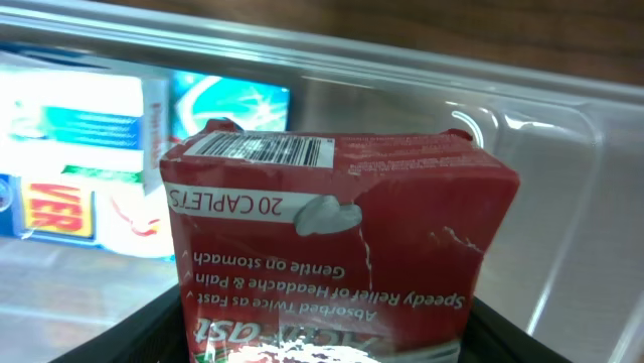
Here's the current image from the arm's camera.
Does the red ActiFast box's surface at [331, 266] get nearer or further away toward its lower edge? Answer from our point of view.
further away

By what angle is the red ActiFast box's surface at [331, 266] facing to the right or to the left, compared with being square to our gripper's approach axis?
to the left by 2°

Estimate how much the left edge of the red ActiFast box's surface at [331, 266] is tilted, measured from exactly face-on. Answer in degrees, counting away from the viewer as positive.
1

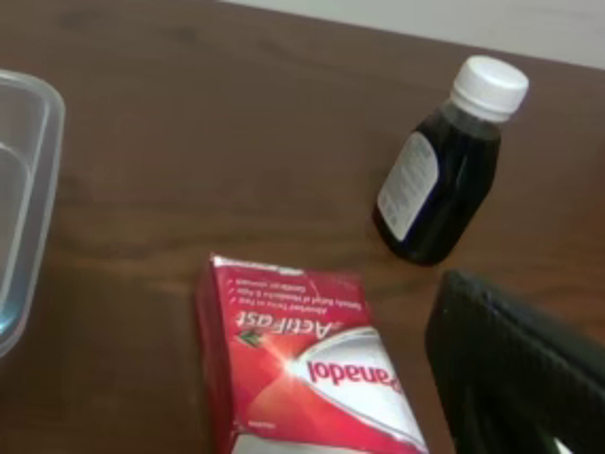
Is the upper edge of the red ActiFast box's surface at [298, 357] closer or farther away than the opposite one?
farther away

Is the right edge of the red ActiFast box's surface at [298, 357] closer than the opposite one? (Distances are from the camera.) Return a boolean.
false

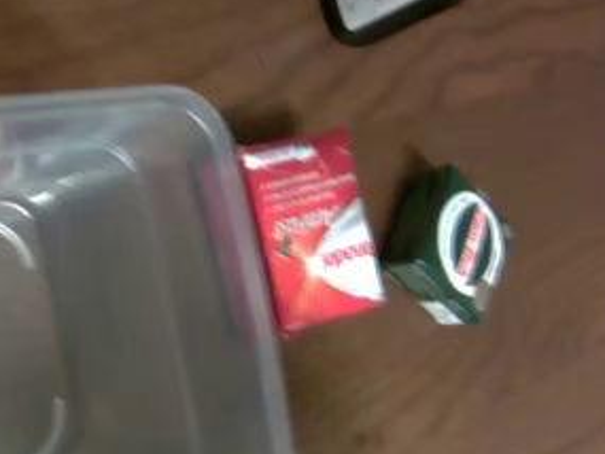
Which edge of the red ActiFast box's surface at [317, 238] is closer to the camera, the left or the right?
the left edge

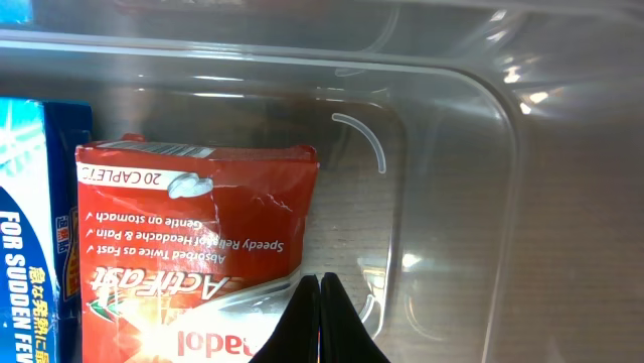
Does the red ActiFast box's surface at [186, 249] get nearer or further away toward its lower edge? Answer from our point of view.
further away

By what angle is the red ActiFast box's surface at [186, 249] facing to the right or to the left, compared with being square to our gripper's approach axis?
to the right by 2°

